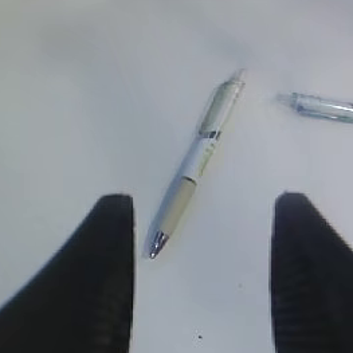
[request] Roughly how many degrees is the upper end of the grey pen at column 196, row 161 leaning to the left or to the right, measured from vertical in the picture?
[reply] 25 deg right
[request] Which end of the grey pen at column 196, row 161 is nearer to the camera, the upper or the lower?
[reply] lower
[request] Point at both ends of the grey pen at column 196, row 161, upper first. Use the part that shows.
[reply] column 240, row 68 and column 150, row 258
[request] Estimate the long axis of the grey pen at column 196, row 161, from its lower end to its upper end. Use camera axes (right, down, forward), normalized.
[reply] [0.42, -0.85, 0.31]
